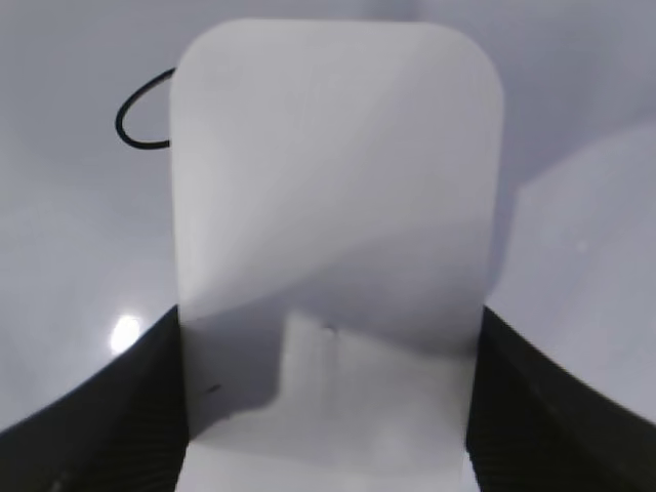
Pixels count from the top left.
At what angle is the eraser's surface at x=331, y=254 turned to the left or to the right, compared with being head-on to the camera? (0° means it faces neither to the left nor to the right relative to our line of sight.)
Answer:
0°
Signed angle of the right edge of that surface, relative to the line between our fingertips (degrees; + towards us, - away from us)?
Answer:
2
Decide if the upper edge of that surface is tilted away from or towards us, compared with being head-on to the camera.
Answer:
Towards
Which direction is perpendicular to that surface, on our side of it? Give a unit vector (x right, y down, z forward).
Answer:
[-0.01, 0.29, -0.96]
